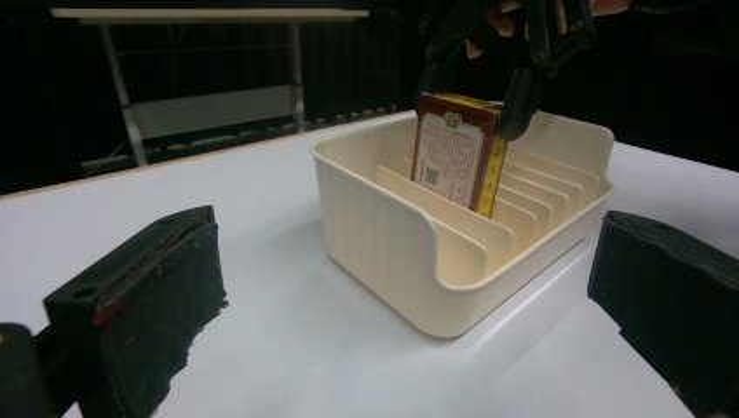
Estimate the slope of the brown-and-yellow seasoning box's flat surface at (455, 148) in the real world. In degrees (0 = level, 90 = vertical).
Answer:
82 degrees
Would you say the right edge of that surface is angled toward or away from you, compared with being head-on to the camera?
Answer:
Toward me
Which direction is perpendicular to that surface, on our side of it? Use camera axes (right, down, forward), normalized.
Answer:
x=-0.74, y=0.19, z=-0.64
